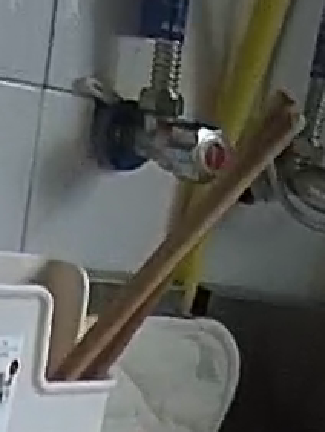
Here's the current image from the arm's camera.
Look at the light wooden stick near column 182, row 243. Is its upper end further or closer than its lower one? Closer
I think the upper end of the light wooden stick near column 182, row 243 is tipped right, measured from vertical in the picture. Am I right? Yes
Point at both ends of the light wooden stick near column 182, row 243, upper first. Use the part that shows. column 298, row 104 and column 66, row 388
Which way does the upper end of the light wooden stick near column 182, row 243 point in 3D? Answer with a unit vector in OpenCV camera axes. x=0.57, y=-0.75, z=-0.34
